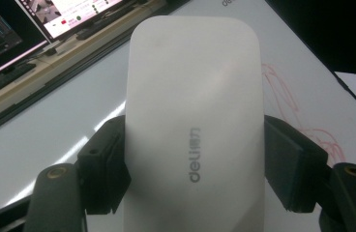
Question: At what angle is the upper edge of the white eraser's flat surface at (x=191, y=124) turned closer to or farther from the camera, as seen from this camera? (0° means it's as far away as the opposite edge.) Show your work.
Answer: Normal (right, down, forward): (0.00, -0.21, -0.98)
Result: 10 deg farther from the camera

